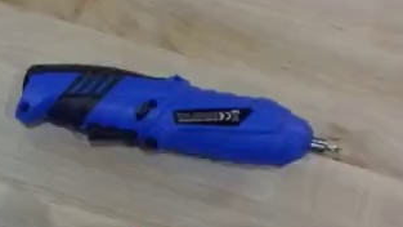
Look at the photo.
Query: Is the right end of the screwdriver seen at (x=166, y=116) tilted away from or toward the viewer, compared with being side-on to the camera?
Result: Away from the viewer.
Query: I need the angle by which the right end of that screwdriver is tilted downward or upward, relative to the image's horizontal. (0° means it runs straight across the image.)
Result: Downward by 11 degrees.
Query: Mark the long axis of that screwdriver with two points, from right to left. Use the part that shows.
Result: (x=339, y=149) and (x=20, y=88)
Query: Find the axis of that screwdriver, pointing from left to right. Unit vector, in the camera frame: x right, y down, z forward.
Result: [0.95, 0.23, 0.21]
